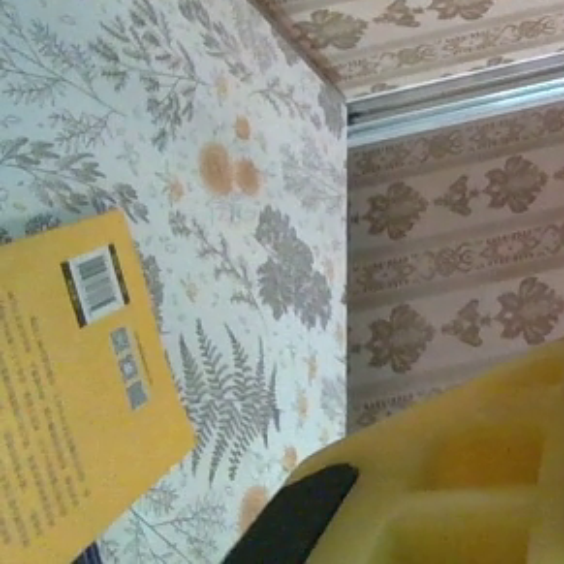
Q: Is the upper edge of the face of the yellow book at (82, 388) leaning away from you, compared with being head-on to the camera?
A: yes
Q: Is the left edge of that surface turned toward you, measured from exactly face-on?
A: yes
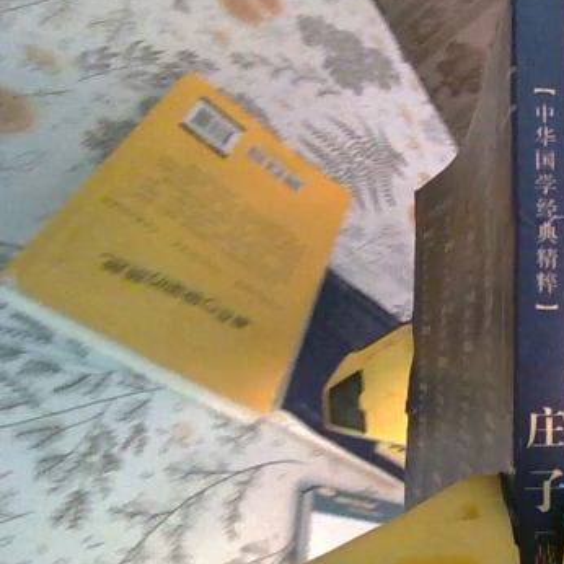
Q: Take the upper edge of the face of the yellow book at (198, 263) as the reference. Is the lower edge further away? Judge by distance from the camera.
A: no
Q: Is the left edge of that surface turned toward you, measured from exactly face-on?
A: yes
